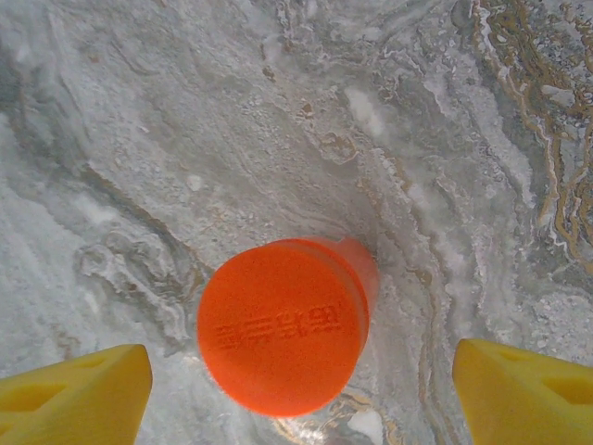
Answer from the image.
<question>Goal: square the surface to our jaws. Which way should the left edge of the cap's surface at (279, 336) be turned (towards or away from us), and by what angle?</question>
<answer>Turn it 16° towards us</answer>
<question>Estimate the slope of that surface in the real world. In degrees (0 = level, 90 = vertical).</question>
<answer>2°</answer>
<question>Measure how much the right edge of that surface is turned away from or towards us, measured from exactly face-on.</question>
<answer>20° towards</answer>
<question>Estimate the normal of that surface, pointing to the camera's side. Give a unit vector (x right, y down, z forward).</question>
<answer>[-0.29, -0.02, -0.96]</answer>
